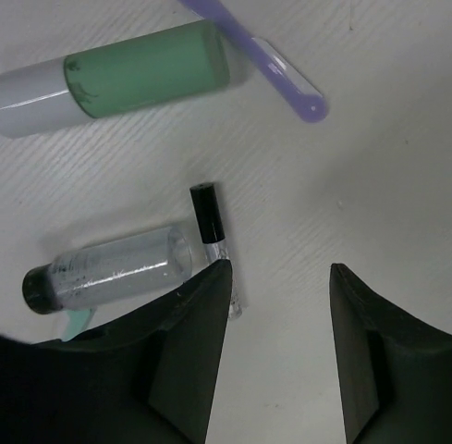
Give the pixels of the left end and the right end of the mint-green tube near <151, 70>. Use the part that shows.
<71, 92> and <224, 50>
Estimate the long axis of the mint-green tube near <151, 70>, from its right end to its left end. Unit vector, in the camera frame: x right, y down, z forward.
[-0.95, 0.25, 0.20]
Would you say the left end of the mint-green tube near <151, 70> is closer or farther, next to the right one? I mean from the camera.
Farther
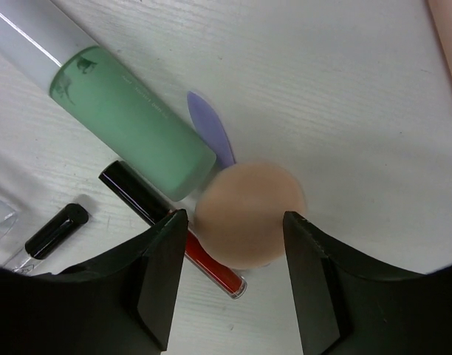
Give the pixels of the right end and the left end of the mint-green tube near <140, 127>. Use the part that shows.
<202, 181> and <65, 63>
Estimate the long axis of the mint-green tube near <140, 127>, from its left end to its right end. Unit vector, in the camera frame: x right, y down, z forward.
[0.73, 0.65, 0.23]
